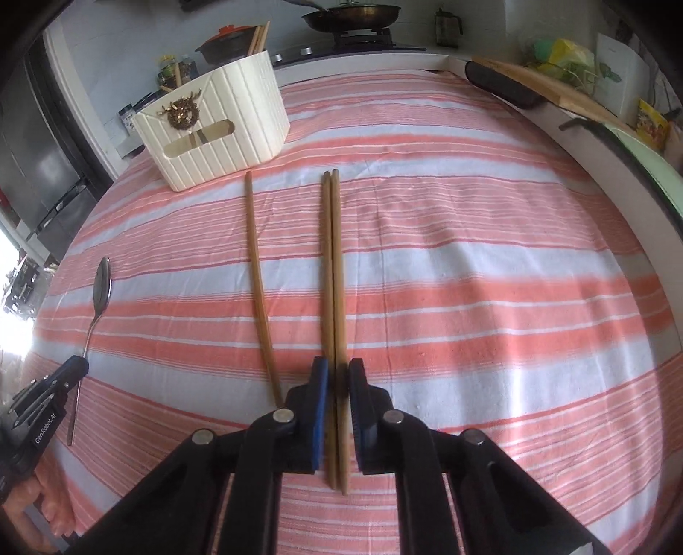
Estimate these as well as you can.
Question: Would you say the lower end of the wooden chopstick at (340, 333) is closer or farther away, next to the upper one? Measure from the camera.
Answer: Closer.

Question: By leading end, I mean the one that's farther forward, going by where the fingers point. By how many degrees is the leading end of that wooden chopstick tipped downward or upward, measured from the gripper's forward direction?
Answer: 43 deg up.

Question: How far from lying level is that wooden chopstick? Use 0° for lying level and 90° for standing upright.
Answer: 0 deg.

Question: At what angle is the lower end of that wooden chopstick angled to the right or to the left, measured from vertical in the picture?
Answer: 2 deg right.

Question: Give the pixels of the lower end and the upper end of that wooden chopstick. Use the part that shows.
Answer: (345, 495) and (334, 169)

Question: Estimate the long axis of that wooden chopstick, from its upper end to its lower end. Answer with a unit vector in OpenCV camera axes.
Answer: (0.03, 0.81, -0.58)

